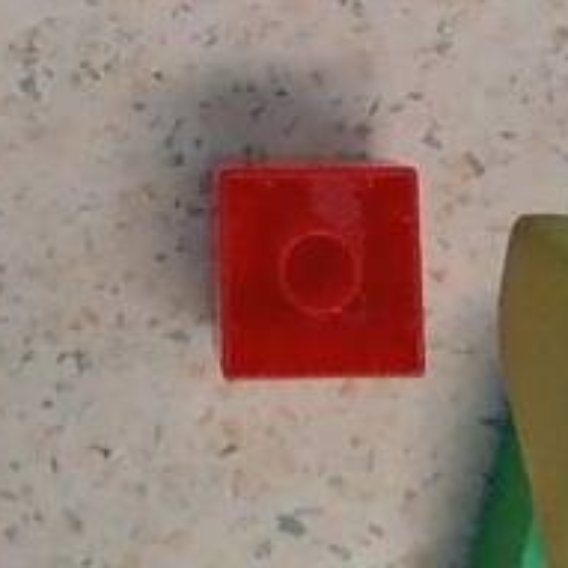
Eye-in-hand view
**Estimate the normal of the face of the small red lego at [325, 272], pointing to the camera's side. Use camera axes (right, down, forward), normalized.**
x=0.17, y=0.20, z=-0.96

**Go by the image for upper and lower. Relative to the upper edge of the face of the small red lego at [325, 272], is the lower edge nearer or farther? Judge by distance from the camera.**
Farther.

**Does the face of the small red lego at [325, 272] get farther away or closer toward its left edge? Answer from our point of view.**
Closer.

